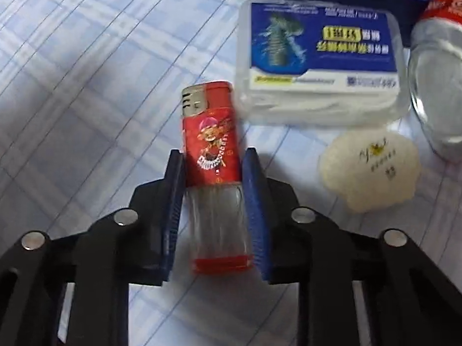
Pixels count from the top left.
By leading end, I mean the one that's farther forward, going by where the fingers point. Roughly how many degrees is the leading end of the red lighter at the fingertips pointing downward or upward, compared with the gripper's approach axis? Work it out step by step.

Ends: upper (207,82); lower (224,273)
Axis, lower to upper (right, down, forward): [-0.10, -0.99, 0.11]
Fingers: [-0.06, -0.52, 0.85]
Result: Up by 52 degrees

